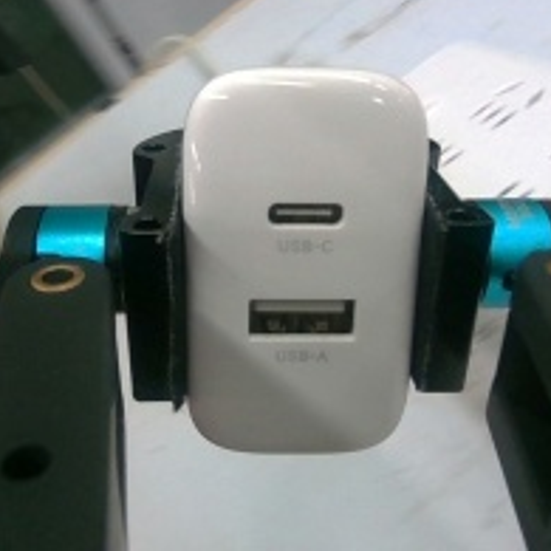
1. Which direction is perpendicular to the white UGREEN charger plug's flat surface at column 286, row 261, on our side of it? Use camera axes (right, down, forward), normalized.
(-0.01, 0.28, -0.96)
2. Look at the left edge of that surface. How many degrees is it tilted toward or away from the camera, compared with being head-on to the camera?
toward the camera by 1°
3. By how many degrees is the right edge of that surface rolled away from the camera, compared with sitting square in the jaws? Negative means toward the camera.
-5
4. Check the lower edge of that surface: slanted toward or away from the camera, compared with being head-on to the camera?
away from the camera
